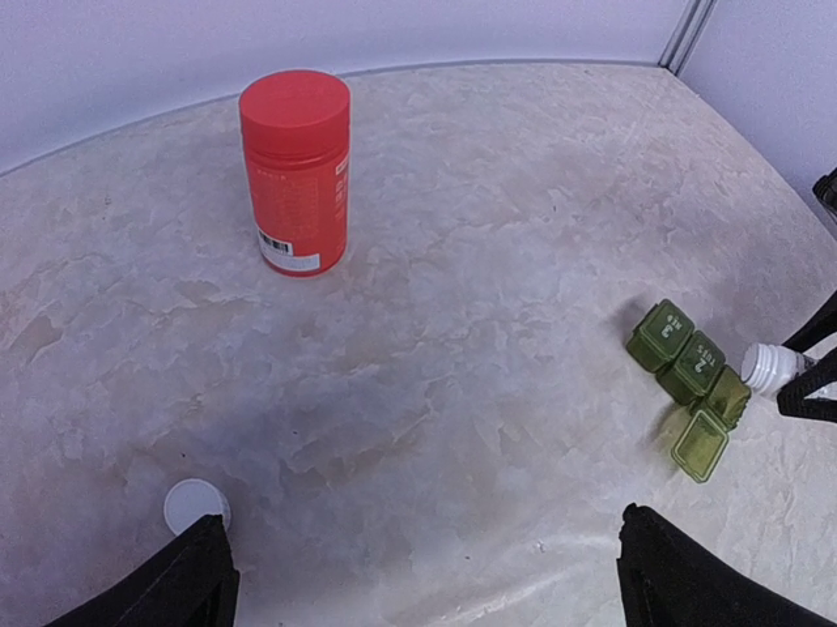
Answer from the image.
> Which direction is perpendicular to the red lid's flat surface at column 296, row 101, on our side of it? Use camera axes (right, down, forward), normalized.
(0.13, -0.50, -0.86)
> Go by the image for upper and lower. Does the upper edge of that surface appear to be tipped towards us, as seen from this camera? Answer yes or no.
No
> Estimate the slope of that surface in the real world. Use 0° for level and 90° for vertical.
2 degrees
